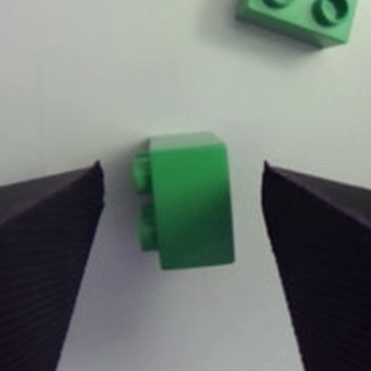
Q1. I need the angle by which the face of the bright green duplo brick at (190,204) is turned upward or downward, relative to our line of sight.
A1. Down by 16 degrees.

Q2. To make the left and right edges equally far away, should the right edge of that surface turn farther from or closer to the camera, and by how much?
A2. Turn it closer to the camera by 7 degrees.

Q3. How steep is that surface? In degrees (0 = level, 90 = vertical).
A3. 3 degrees.

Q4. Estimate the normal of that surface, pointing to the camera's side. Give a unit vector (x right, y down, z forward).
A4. (0.11, 0.23, -0.97)

